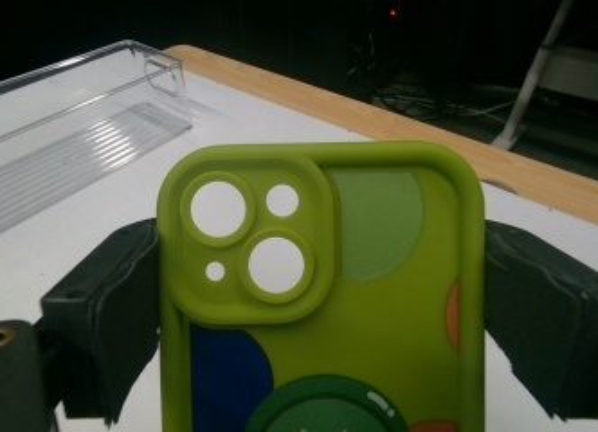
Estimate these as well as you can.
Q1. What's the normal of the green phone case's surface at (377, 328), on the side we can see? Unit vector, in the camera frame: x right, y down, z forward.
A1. [0.04, 0.01, -1.00]

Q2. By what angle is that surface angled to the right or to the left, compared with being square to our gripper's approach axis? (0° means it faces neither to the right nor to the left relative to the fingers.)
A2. Left by 1 degree.

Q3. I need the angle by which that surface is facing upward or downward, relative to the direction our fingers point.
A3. Up by 18 degrees.

